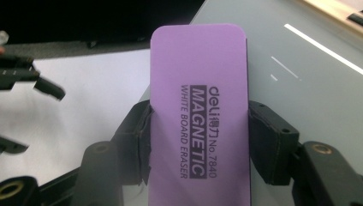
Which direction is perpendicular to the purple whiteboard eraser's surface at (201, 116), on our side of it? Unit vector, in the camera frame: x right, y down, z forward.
x=-0.10, y=-0.05, z=-0.99

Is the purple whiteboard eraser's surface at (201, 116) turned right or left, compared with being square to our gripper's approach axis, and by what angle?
left by 7 deg

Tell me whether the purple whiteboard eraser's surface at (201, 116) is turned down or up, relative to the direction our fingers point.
up

